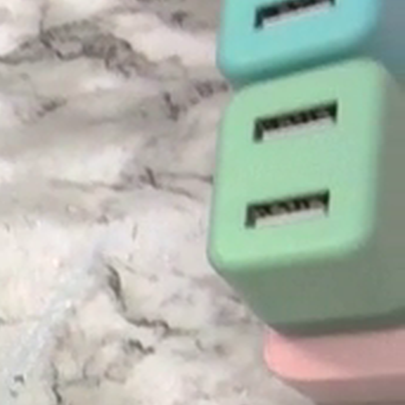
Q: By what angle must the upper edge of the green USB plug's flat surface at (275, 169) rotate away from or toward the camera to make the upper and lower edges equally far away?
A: turn it 24° toward the camera
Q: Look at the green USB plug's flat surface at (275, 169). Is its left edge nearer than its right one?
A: no
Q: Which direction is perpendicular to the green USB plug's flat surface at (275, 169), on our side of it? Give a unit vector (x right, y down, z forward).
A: (-0.33, -0.38, -0.87)
